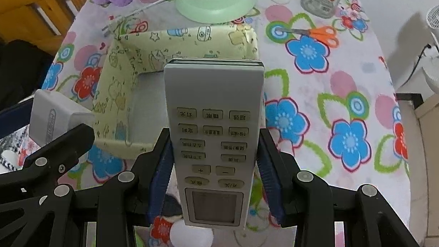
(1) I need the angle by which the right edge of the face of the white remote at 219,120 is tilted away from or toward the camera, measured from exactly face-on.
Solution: 7° toward
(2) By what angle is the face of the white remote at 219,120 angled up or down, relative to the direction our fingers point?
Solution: 3° down
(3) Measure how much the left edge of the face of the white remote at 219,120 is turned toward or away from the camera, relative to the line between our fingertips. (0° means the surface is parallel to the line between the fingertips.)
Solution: 7° away
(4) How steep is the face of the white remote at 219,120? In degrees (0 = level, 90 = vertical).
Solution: 48°
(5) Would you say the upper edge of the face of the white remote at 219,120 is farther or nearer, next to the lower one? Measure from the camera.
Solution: nearer
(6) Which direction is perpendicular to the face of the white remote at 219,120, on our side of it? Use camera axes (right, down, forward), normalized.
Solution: x=-0.11, y=0.49, z=-0.87
